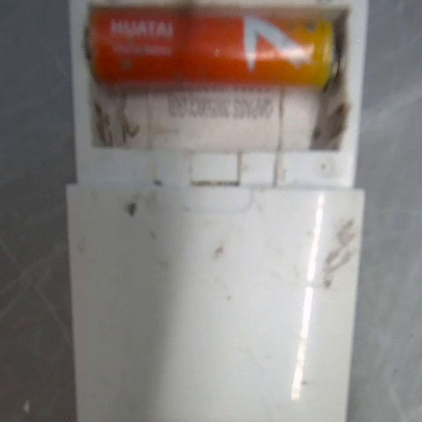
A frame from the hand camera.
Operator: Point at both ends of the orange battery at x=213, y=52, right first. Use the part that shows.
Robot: x=340, y=50 and x=87, y=55
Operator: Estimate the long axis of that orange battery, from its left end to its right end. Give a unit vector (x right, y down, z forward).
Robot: (1.00, -0.02, 0.04)
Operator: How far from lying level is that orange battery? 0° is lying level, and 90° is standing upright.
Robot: 13°
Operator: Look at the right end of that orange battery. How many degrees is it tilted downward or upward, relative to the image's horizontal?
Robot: Up by 1°
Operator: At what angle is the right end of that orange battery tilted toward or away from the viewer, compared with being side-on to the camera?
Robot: Away by 3°
